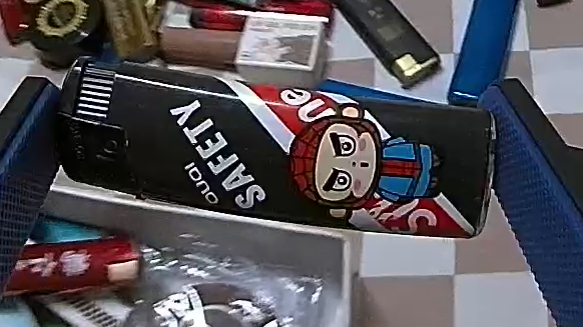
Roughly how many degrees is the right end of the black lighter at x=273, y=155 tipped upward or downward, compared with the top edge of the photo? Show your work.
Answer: Ends: right x=493, y=180; left x=57, y=111
Result: 9° down
